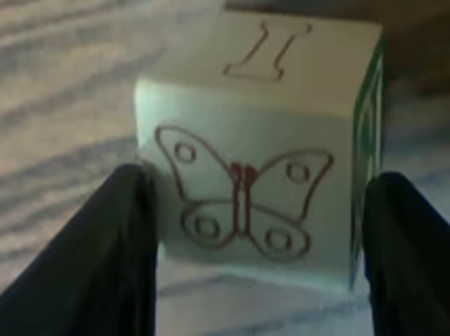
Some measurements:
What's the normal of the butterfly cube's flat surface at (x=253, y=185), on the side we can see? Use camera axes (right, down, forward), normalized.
(-0.29, 0.42, -0.86)
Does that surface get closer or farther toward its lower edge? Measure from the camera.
Farther.
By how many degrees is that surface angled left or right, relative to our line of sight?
16° left.
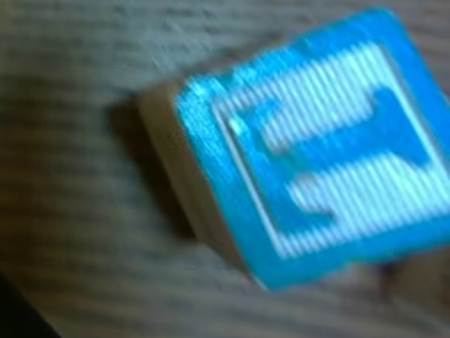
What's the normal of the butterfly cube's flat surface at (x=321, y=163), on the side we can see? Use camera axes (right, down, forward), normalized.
(0.24, 0.10, -0.97)
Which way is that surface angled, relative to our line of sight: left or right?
Right.
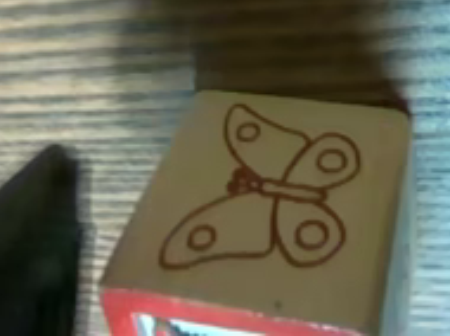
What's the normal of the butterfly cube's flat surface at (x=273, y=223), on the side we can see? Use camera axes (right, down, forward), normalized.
(-0.12, -0.67, -0.73)
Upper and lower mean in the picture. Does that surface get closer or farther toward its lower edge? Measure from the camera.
Closer.
